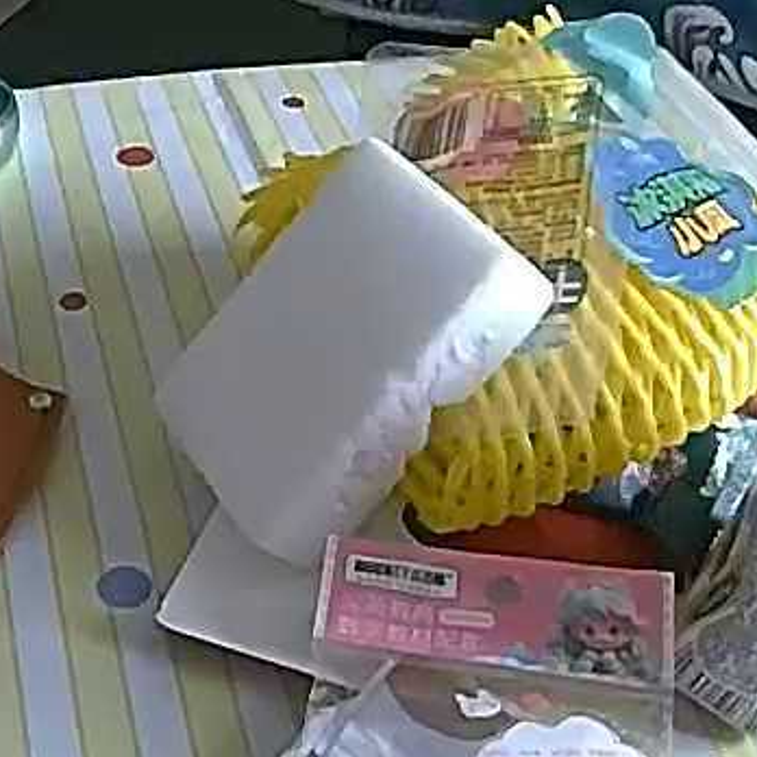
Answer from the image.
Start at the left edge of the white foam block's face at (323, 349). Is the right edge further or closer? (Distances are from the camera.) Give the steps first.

Normal (right, down, forward): x=-0.53, y=-0.32, z=-0.78
Result: Closer.

